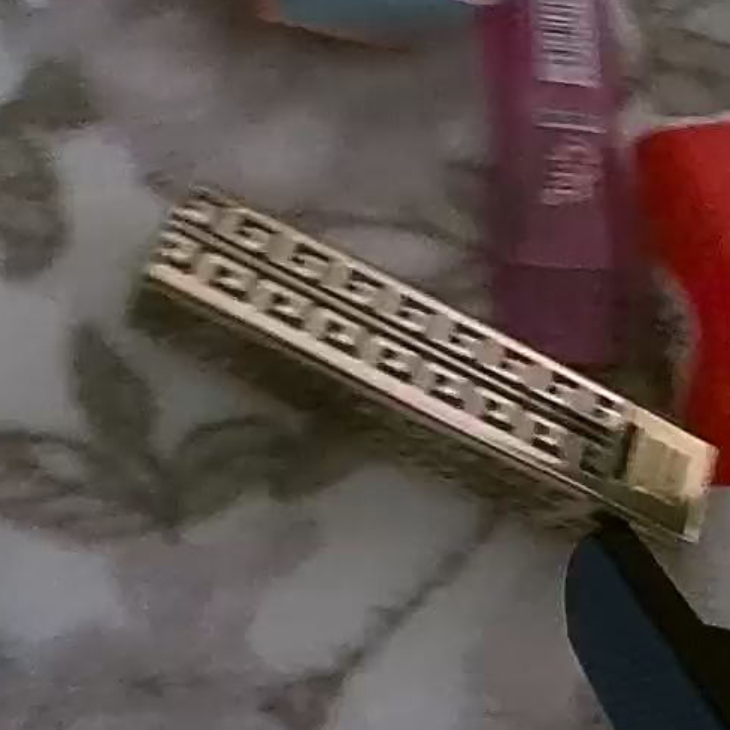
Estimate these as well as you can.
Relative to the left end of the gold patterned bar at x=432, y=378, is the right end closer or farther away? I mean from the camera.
Farther away.
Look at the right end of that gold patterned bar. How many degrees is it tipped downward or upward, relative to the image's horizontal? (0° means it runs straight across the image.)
Down by 27°.
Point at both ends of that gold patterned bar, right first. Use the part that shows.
x=705, y=518 and x=157, y=238
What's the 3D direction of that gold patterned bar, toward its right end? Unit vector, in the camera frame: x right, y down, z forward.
(0.88, 0.44, 0.18)
